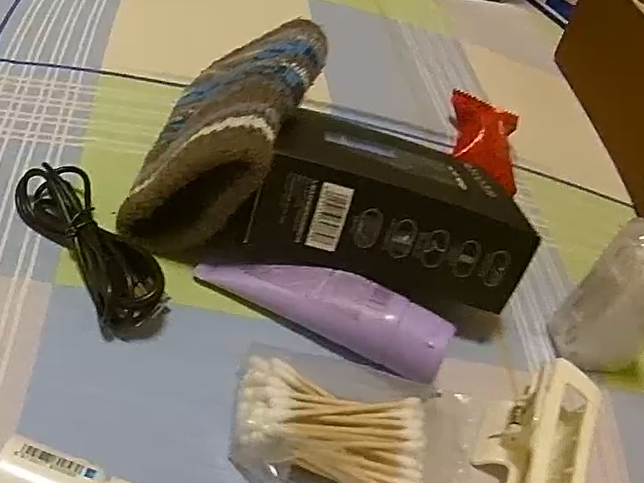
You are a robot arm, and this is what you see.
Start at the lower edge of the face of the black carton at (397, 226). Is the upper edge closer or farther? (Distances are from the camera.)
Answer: closer
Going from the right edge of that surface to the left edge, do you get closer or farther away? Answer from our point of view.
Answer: closer
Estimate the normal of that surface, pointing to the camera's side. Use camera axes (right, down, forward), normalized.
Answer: (0.12, 0.43, -0.90)
